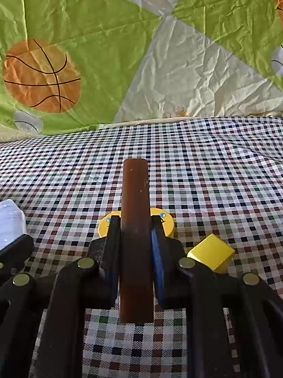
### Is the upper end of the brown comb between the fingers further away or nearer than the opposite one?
further away

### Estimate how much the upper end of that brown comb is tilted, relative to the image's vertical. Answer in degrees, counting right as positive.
-1

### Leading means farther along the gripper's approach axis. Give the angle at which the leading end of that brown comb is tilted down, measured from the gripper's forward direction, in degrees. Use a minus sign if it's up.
-30

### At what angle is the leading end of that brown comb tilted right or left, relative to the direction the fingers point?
0°

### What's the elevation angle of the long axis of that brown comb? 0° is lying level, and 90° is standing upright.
11°

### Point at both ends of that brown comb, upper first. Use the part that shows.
(135, 158) and (137, 324)

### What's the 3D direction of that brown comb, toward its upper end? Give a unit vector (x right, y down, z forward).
[-0.03, -0.78, 0.63]

